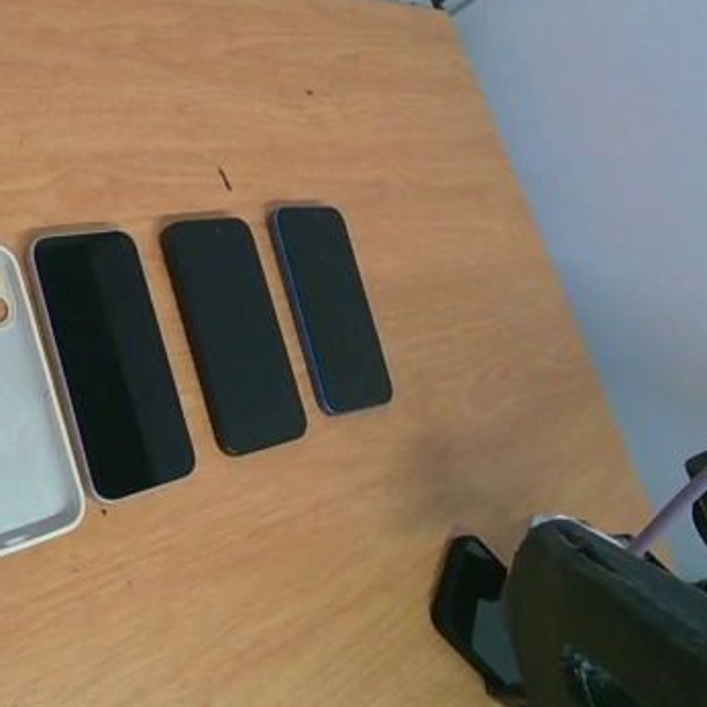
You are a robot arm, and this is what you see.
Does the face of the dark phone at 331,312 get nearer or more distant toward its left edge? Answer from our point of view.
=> Nearer.
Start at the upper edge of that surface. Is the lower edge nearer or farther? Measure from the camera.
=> Nearer.
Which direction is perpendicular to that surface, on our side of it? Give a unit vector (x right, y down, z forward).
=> [0.73, -0.25, -0.64]
